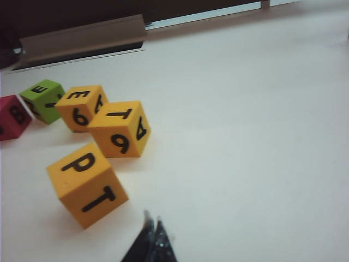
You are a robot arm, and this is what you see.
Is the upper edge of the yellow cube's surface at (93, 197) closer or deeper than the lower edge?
closer
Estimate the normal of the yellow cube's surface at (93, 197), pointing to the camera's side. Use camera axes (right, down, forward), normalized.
x=0.55, y=0.41, z=-0.73
